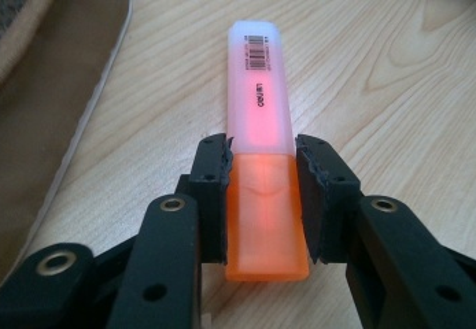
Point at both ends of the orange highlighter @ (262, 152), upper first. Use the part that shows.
(253, 20) and (271, 281)

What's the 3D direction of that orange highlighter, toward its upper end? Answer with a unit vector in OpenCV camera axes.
(-0.03, -0.91, 0.42)

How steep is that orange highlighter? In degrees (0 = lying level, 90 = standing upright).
4°

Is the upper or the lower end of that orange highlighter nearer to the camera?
lower

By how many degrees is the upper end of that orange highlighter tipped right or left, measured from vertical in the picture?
left by 4°

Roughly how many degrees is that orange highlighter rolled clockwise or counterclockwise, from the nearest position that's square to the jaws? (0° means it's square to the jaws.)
counterclockwise by 3°

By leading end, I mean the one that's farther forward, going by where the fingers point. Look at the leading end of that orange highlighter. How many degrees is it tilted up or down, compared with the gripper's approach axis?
up by 47°

